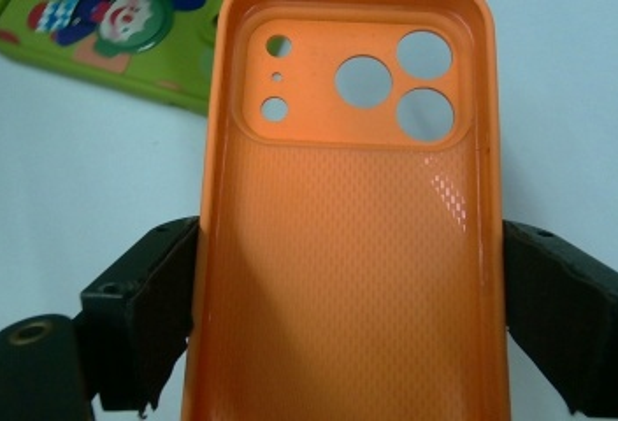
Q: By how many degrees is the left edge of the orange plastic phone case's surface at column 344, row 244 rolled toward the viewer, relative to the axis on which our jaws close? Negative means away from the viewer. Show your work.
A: Normal (right, down, forward): x=-0.02, y=-0.16, z=-0.99
Line between the fingertips: x=1.00, y=0.01, z=0.01
Result: -2
